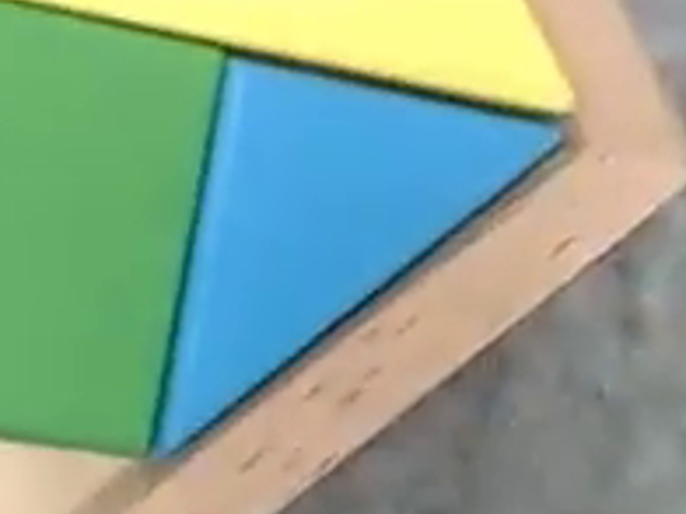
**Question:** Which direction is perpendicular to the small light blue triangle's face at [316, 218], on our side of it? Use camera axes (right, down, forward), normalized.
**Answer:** x=0.53, y=0.09, z=-0.84

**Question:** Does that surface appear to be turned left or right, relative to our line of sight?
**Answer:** right

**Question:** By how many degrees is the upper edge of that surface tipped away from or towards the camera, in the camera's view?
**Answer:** 4° towards

